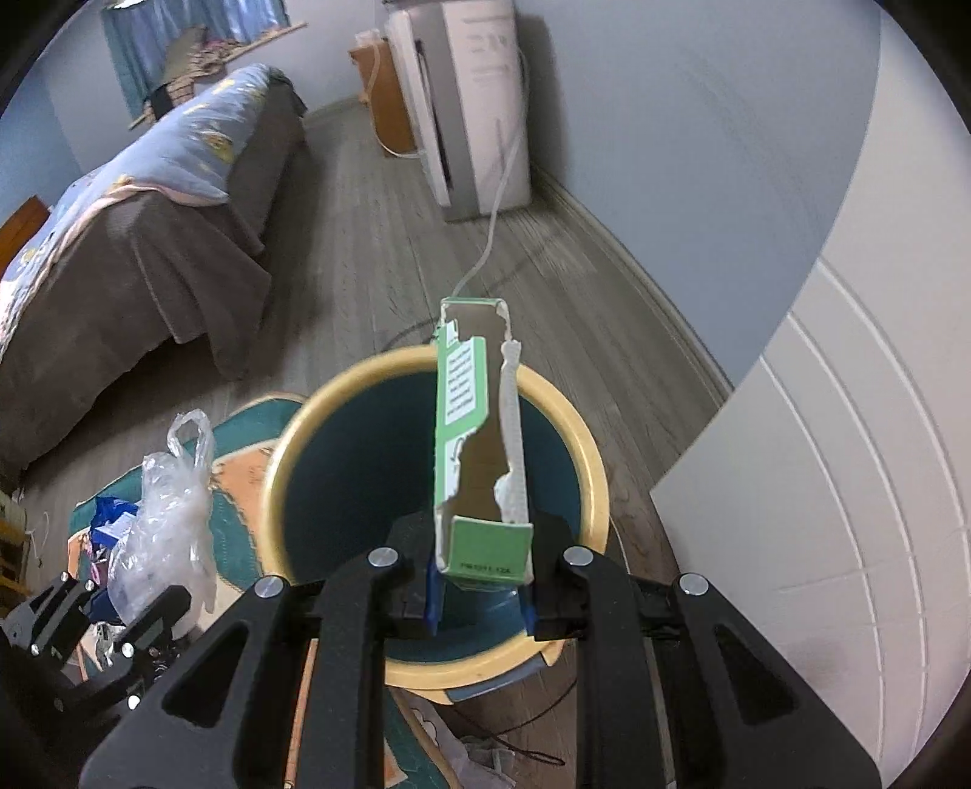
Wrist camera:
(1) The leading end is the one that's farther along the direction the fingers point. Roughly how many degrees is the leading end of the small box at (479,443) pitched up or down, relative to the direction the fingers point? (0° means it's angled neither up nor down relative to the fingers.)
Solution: Up by 46 degrees.
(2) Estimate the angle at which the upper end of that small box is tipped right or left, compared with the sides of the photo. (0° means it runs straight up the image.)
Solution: Left by 3 degrees.
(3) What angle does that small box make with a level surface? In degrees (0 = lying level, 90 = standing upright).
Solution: 2 degrees.
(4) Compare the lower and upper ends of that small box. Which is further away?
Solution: Upper.
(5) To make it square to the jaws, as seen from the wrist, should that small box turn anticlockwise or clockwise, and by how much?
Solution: Turn it clockwise by 4 degrees.
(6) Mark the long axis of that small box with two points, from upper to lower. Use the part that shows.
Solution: (471,297) and (488,589)
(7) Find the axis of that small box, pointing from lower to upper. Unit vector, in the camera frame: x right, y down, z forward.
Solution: [-0.06, -0.86, 0.50]
